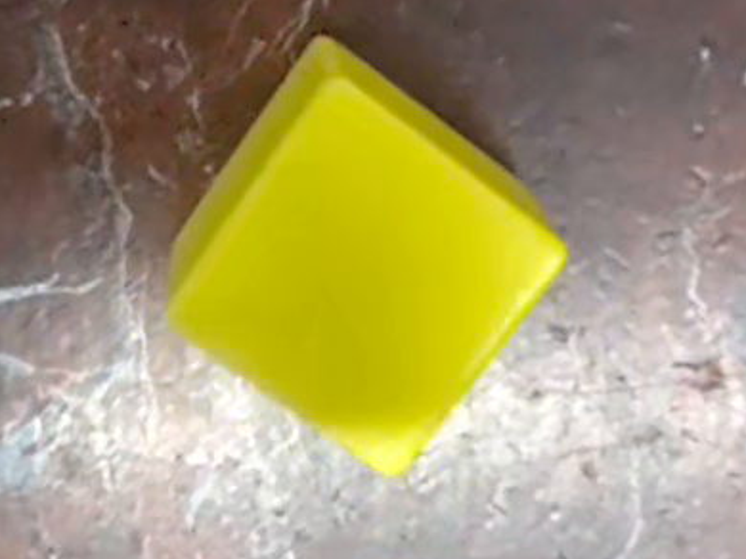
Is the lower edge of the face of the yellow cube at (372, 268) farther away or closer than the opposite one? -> Farther away.
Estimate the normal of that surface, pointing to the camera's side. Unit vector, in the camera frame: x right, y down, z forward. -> [0.09, 0.35, -0.93]
